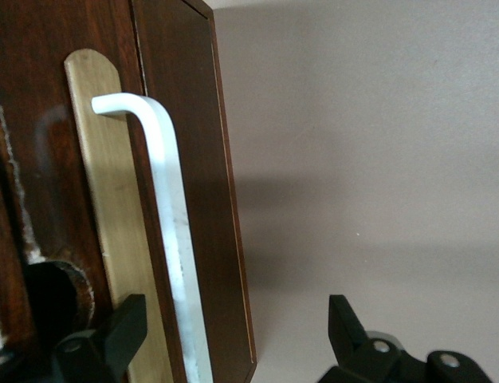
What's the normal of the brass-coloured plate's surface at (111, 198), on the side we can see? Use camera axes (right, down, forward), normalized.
x=0.92, y=-0.08, z=-0.38
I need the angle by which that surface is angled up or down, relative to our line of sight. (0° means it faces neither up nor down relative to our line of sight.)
Up by 6°
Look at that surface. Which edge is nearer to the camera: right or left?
The left edge
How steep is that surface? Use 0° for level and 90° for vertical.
88°
